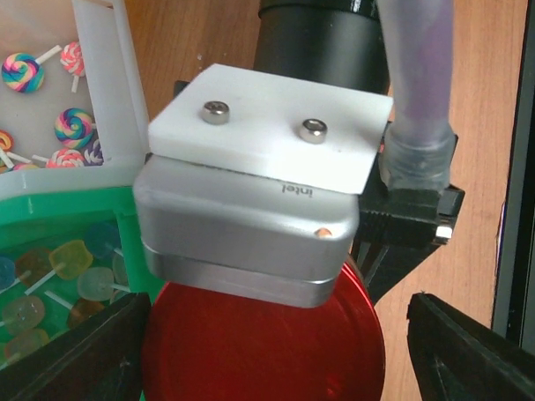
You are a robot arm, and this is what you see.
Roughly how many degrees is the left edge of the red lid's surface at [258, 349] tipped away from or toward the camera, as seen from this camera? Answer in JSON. {"direction": "away", "degrees": 6}
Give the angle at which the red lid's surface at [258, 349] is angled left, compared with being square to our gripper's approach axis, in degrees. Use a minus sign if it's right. 2
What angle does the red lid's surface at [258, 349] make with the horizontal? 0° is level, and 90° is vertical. 9 degrees
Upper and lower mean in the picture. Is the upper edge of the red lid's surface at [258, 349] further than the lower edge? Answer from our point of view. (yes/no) no
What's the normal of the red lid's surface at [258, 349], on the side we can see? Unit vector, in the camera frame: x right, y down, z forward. x=-0.07, y=0.10, z=-0.99
